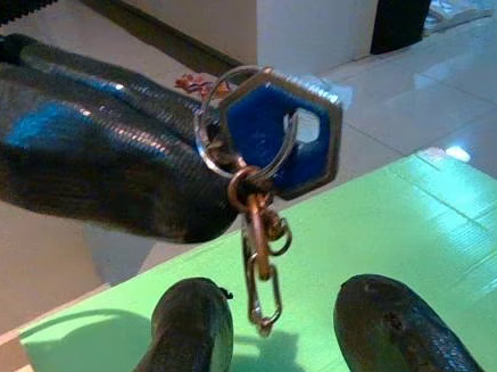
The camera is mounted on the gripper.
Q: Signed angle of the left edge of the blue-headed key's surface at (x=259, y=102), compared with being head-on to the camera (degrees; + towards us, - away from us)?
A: -13
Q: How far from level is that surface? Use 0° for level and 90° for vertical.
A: 72 degrees.
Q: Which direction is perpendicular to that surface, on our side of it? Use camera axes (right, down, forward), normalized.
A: [-0.25, 0.29, -0.92]
